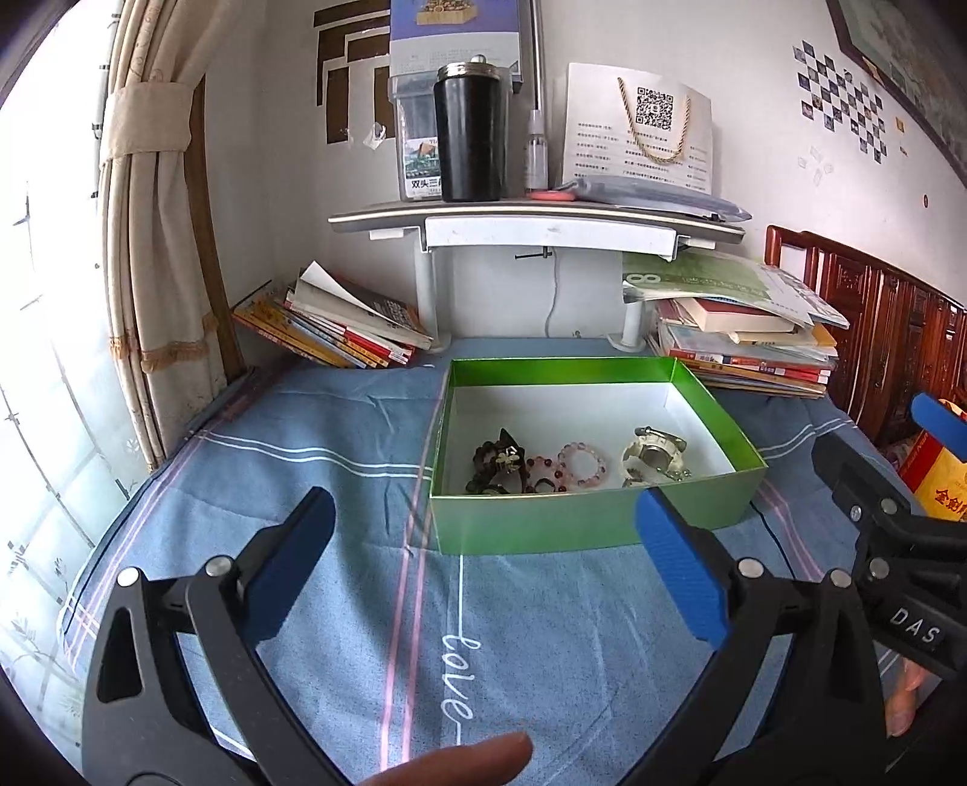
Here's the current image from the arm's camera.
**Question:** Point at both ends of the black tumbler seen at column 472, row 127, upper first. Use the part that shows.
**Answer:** column 469, row 55 and column 475, row 201

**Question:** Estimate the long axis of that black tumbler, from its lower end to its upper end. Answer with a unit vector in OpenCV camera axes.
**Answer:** (-0.03, -0.82, -0.58)

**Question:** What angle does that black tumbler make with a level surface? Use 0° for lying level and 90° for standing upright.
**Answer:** 87°

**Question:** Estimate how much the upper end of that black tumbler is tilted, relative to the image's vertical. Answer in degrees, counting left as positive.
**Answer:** 2

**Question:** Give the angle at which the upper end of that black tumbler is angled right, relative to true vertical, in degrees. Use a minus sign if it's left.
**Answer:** -1

